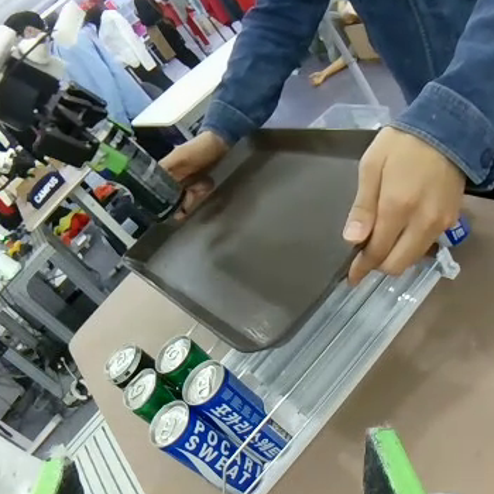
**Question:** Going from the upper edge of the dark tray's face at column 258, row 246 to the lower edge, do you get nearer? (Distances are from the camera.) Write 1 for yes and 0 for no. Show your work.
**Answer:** Normal (right, down, forward): (-0.57, -0.67, -0.48)
Result: 1

